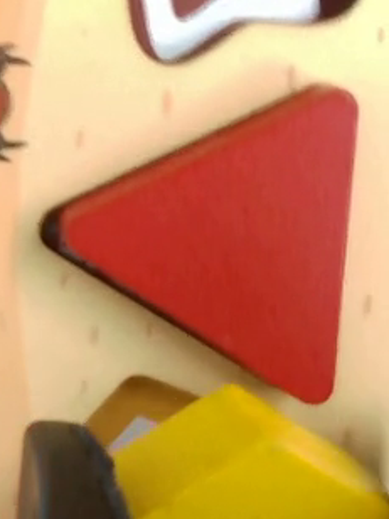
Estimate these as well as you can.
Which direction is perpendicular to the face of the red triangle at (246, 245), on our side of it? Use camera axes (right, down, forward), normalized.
(0.19, 0.16, -0.97)
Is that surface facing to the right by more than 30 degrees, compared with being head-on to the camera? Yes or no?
No.
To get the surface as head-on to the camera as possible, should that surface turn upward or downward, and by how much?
Turn it 8 degrees up.
